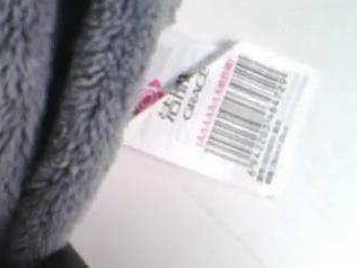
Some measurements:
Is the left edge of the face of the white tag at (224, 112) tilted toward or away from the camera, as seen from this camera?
Toward the camera.

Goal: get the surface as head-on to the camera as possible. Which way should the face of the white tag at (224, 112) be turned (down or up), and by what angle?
Turn it 2° up.

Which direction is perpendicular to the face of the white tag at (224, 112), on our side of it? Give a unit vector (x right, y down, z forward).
x=0.25, y=0.07, z=-0.97

